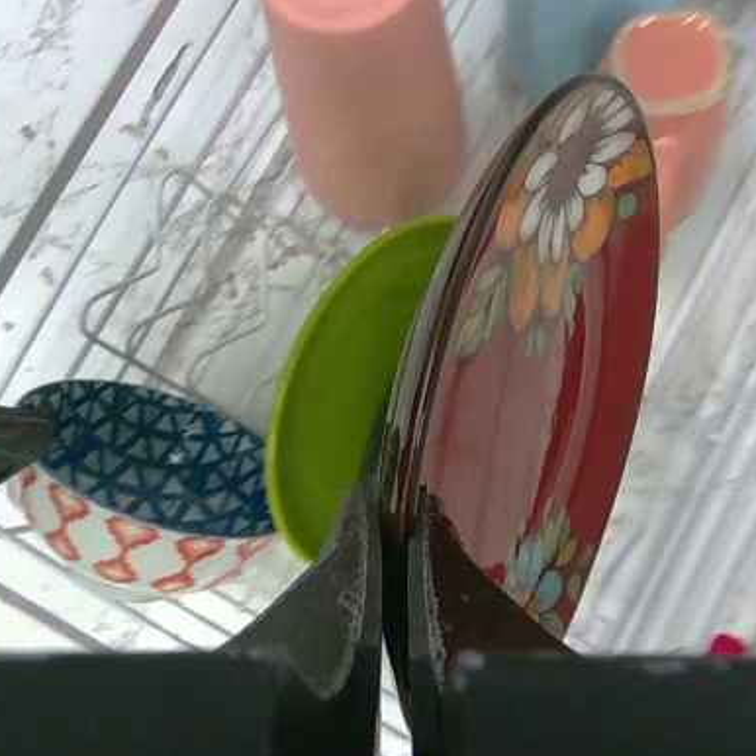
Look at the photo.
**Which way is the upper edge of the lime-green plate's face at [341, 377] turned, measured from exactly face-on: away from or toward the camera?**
Toward the camera

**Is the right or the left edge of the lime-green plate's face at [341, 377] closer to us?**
The left edge

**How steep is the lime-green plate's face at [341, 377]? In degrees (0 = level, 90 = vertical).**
56 degrees

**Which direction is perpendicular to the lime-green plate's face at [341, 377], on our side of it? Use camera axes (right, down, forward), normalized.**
(0.66, 0.27, -0.70)

